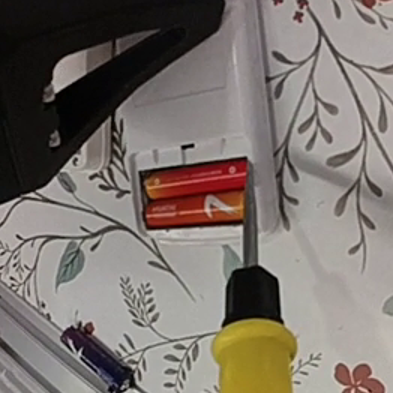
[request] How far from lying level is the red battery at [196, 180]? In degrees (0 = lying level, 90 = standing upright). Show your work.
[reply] Ends: right [248, 173]; left [144, 187]
Axis, left to right (right, down, forward): (0.83, -0.10, -0.54)
Up: (-0.61, 0.09, -0.79)
Result: 5°
